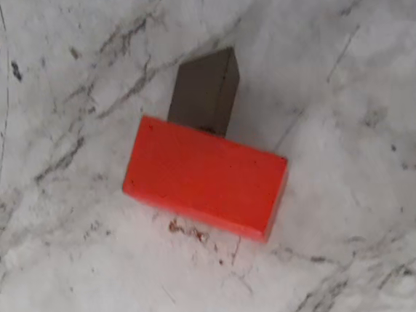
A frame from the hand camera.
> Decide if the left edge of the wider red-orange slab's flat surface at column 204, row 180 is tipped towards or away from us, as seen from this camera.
Away
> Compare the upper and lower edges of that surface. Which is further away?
Upper
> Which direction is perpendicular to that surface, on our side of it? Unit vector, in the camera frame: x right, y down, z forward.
[-0.18, -0.23, -0.96]
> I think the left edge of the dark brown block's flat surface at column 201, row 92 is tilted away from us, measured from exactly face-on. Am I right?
Yes
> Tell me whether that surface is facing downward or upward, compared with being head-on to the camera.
Up
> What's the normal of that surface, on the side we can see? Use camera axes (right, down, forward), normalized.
[-0.79, -0.32, -0.53]
